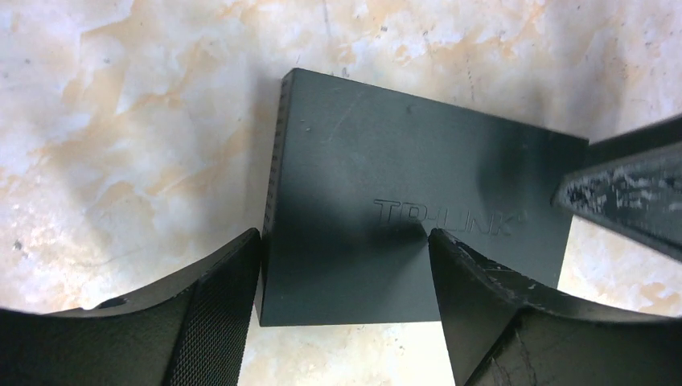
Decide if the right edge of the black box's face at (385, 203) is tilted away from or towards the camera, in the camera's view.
away
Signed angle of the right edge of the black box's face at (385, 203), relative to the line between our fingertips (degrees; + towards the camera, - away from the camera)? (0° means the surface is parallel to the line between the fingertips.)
-20
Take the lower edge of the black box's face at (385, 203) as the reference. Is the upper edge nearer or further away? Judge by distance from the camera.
nearer
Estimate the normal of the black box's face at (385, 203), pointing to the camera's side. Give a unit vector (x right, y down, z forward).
(0.33, 0.13, -0.93)
